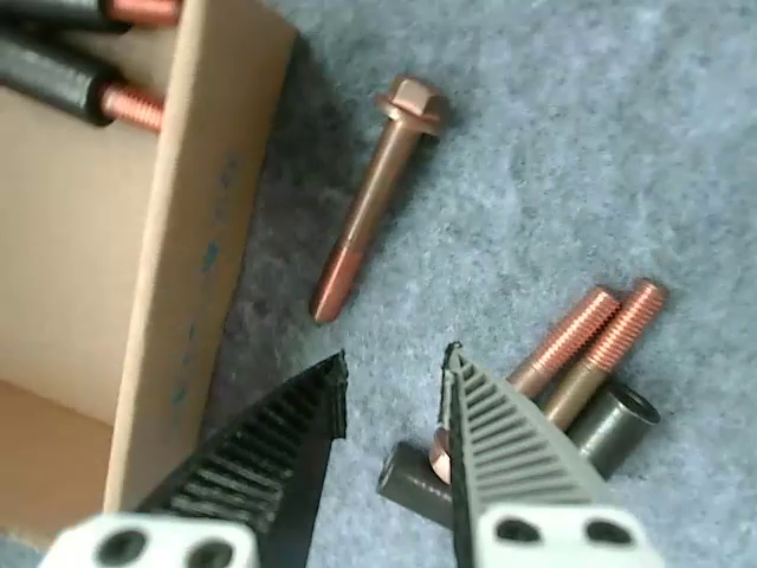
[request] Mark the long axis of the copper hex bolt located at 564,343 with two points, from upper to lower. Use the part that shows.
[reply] 610,293 and 519,391
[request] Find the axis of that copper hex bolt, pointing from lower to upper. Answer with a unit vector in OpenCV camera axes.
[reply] x=0.54, y=-0.76, z=-0.35
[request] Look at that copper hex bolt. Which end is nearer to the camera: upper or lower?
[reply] upper
